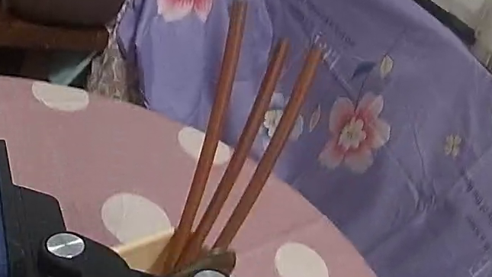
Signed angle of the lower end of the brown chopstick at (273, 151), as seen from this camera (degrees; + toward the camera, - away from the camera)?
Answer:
0
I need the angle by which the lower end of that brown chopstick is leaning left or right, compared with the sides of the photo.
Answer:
26° left
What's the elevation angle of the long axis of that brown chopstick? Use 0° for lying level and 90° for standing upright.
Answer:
62°
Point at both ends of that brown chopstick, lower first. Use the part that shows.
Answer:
(218, 249) and (317, 46)
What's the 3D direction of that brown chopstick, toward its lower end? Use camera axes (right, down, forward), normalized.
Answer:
[-0.45, 0.89, 0.01]
